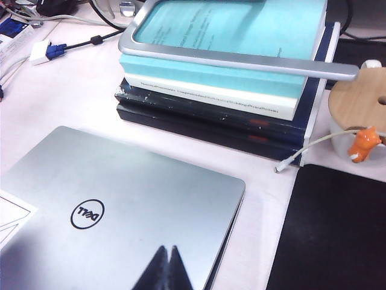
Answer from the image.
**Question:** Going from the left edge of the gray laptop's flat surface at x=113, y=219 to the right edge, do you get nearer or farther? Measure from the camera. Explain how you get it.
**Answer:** Normal (right, down, forward): (-0.19, -0.52, -0.84)
Result: Nearer.

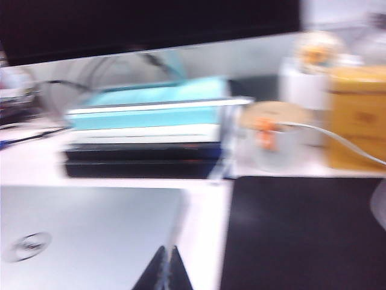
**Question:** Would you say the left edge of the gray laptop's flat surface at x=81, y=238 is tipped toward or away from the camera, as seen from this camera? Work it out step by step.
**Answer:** Normal (right, down, forward): (-0.11, -0.88, -0.46)
Result: Away from the camera.

